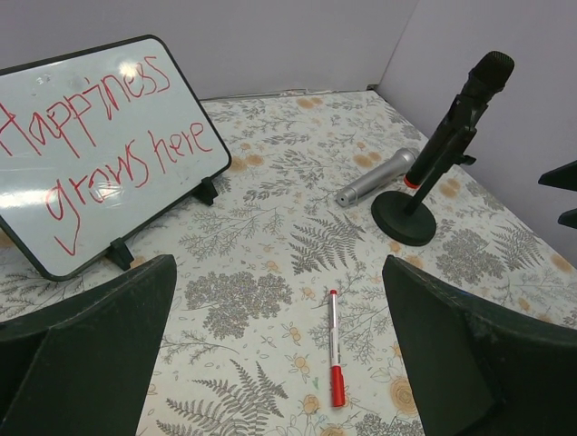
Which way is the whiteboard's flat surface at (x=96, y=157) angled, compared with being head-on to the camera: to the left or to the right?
Right
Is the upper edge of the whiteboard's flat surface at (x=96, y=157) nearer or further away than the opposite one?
Further away
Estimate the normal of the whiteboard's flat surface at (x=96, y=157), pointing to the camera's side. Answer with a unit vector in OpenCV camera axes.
[0.71, -0.18, -0.68]
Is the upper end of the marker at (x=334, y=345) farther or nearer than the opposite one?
Farther
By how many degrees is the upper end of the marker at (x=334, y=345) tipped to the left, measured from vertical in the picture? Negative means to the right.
3
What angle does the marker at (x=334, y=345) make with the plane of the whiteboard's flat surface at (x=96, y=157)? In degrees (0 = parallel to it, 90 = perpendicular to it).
19 deg
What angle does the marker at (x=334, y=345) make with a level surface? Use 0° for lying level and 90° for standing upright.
1 deg
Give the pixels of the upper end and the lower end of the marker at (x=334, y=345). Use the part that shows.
(x=332, y=290) and (x=338, y=406)
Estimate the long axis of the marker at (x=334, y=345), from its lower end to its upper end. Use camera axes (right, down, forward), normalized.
[0.04, -0.71, 0.70]
